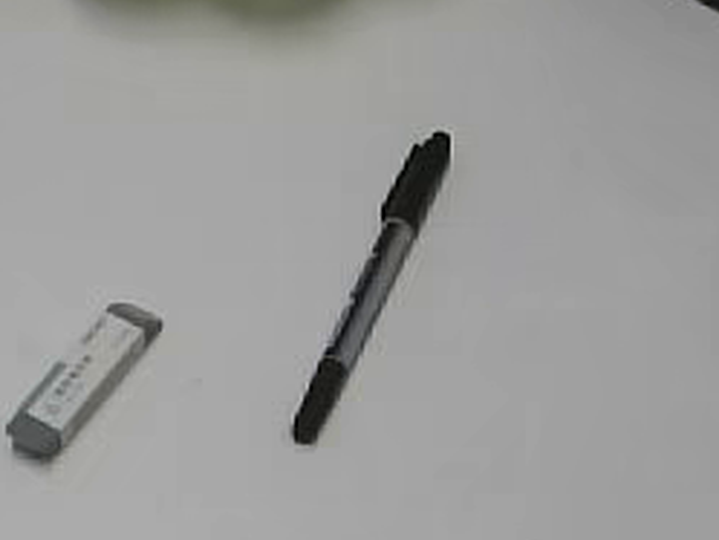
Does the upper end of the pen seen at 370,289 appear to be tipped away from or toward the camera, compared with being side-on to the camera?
Away
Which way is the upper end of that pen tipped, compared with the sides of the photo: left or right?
Right
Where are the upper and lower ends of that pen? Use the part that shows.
442,133 and 300,442
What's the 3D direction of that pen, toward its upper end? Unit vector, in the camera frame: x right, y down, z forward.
[0.33, -0.70, 0.64]
